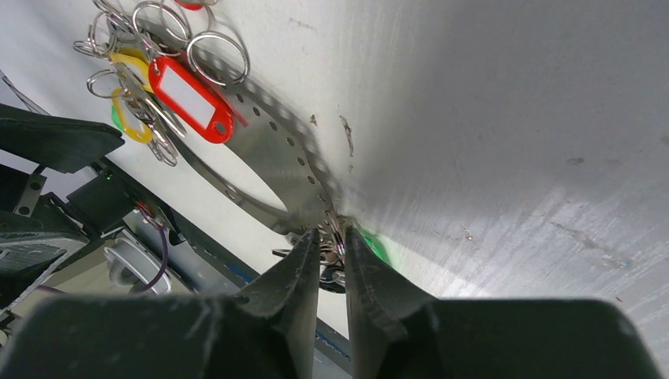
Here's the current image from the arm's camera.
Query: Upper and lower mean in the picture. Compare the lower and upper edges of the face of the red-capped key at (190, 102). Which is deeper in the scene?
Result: Lower
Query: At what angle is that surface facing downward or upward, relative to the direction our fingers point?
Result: 22° up
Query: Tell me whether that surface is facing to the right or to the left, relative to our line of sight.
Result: Left
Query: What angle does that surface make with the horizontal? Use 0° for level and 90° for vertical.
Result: 23°
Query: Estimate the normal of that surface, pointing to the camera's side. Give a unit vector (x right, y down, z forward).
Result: x=-0.40, y=0.43, z=-0.81
